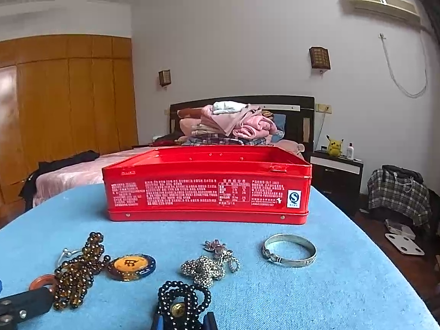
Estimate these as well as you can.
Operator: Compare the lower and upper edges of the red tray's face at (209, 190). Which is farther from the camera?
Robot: lower
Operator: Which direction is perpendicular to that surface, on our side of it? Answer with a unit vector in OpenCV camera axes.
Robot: x=-0.05, y=0.13, z=-0.99
